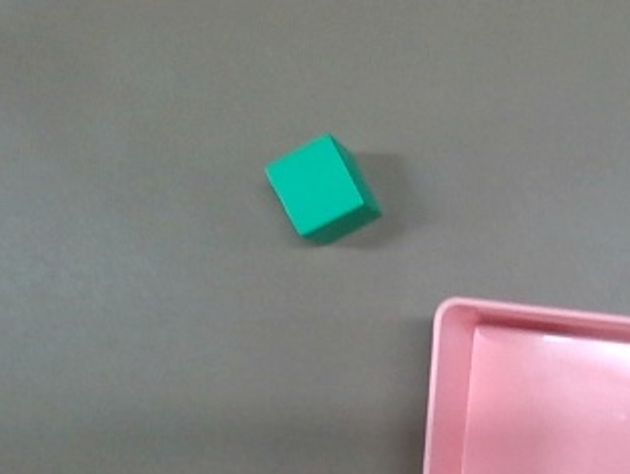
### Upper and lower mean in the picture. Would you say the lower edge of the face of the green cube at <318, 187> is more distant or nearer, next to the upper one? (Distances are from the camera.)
Nearer.

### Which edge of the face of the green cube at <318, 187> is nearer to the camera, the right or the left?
Right.

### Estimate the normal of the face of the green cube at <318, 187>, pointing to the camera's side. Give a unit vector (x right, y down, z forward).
[-0.32, -0.11, -0.94]

